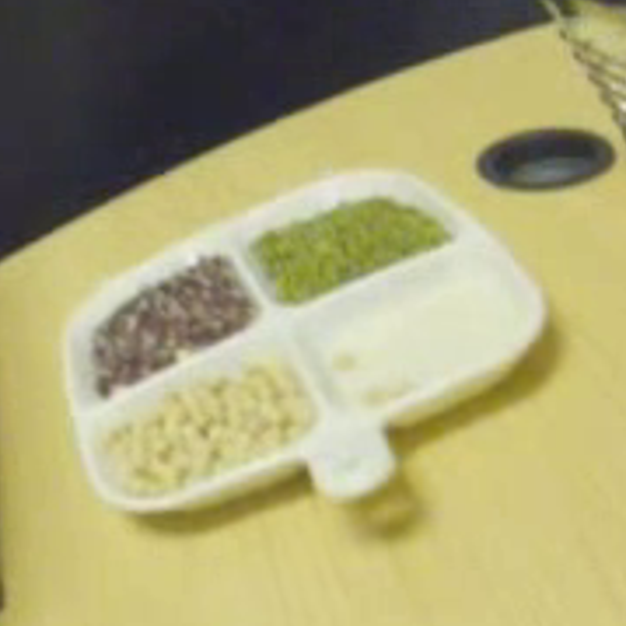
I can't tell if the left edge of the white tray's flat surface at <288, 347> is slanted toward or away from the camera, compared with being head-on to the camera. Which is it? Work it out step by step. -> Normal (right, down, forward): x=-0.43, y=-0.72, z=-0.55
Result: away
